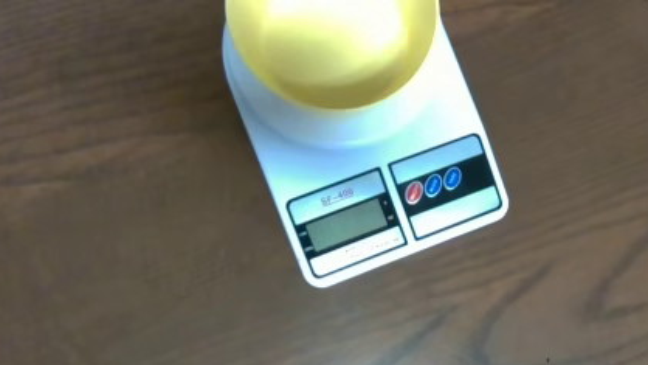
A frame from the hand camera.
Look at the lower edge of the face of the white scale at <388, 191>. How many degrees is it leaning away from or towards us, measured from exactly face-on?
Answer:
Towards by 8°.
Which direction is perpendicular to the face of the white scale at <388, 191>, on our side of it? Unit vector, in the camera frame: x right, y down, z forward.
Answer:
[0.02, -0.15, -0.99]
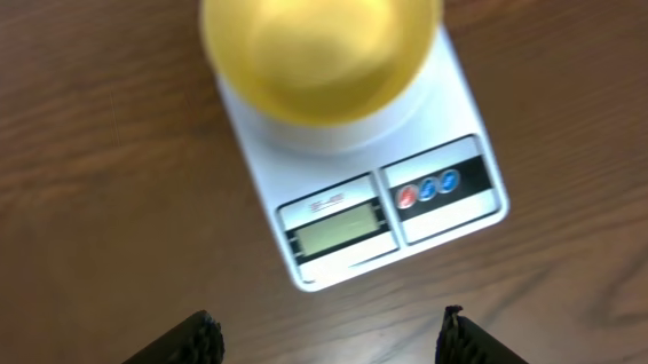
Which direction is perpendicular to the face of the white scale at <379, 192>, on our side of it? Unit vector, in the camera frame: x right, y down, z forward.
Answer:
[-0.01, -0.02, -1.00]
